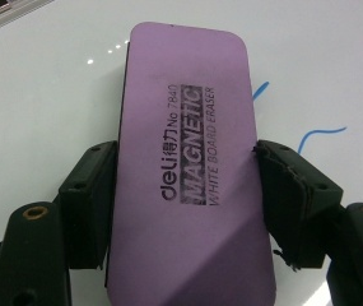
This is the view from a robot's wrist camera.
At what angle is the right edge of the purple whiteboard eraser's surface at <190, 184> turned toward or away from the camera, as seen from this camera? 13° away.
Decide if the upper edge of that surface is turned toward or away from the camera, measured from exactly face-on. Away.
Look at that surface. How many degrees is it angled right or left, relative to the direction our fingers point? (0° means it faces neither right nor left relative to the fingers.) 8° right.
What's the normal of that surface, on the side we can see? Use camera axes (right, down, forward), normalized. x=0.18, y=-0.38, z=-0.91
